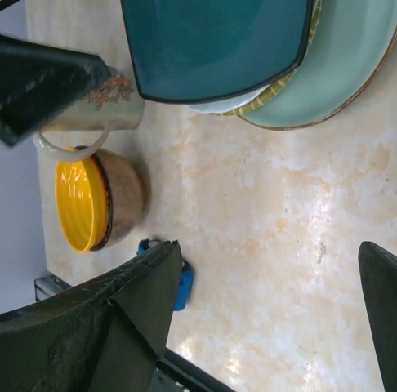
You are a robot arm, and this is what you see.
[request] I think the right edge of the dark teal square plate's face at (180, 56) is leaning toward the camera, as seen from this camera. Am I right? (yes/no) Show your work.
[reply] Normal (right, down, forward): x=-0.68, y=0.13, z=-0.73
Result: Yes
